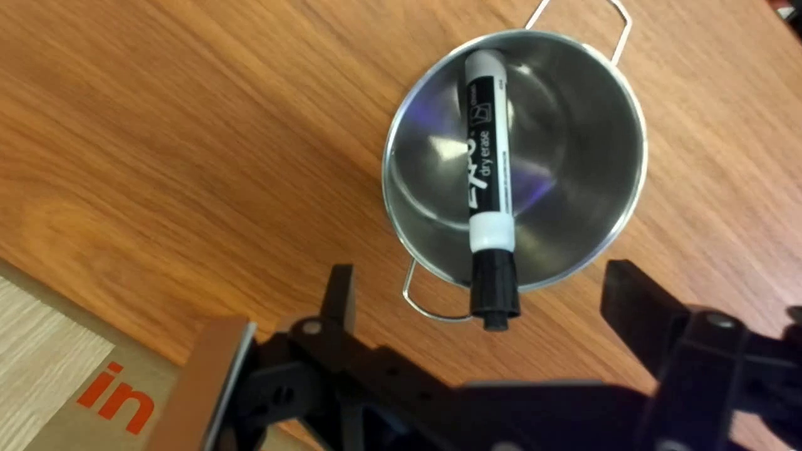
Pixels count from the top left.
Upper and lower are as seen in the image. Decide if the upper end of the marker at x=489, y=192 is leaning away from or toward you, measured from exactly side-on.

Away from me.

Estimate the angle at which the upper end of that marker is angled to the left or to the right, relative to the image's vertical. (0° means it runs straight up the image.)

2° to the left.

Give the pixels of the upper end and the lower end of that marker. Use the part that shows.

x=483, y=49 and x=494, y=330

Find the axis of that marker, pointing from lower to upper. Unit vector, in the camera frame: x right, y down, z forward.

x=0.03, y=-0.94, z=0.34

